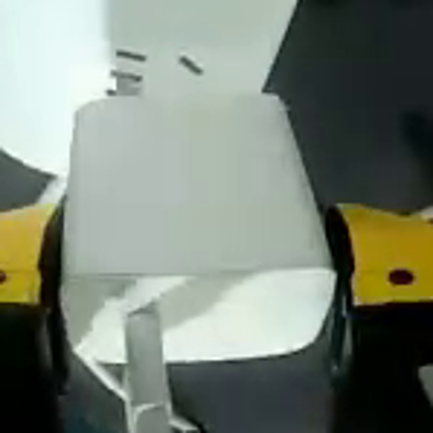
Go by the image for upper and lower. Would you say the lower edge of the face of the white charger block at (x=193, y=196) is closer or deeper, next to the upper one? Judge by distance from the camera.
closer
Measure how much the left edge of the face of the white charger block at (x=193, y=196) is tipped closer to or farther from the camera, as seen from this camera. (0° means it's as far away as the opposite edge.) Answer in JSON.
{"direction": "farther", "degrees": 2}
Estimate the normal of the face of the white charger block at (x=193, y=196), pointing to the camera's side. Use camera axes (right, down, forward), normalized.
(-0.01, -0.64, -0.77)
